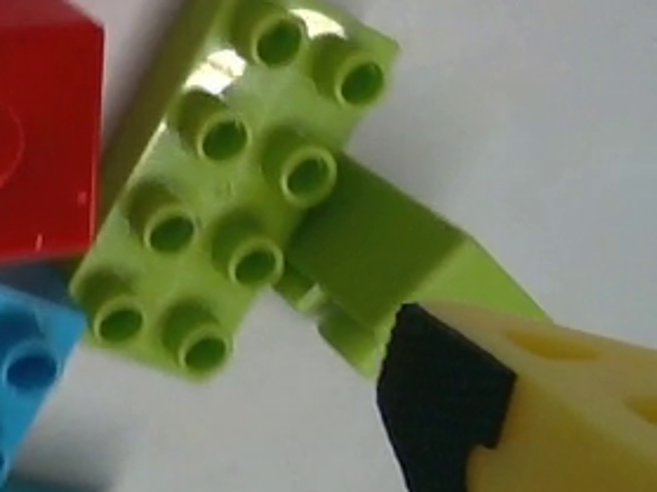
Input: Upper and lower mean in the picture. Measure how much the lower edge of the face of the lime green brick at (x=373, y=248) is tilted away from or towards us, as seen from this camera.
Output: 34° towards us
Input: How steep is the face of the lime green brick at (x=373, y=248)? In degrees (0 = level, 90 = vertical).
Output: 87°
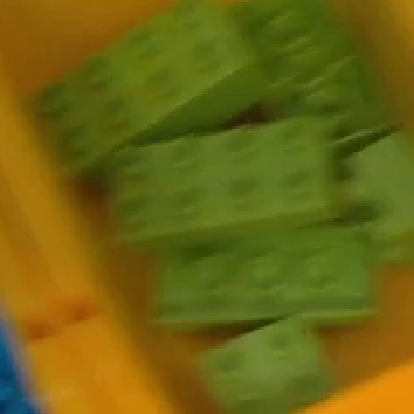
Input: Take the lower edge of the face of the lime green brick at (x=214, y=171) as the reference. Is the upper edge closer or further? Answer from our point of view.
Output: further
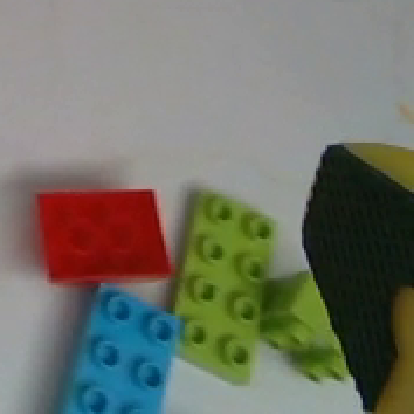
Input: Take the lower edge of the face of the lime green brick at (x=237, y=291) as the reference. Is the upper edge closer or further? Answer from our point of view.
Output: further
